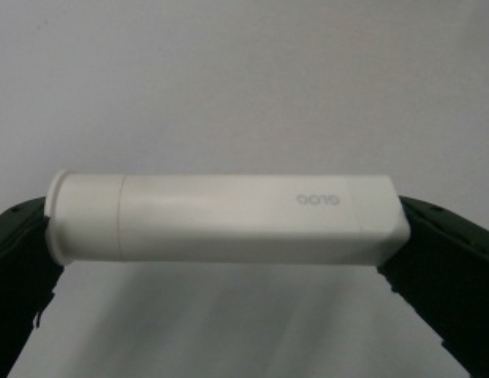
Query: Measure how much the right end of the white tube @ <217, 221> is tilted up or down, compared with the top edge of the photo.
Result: down by 1°
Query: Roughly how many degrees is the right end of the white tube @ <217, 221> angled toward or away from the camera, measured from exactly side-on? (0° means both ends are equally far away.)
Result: away by 5°
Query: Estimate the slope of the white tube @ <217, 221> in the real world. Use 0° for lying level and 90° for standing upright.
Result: 3°
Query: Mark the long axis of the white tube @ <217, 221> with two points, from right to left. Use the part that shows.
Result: <407, 224> and <45, 218>
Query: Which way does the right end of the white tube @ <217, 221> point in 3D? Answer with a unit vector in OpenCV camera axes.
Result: (0.99, 0.01, 0.14)
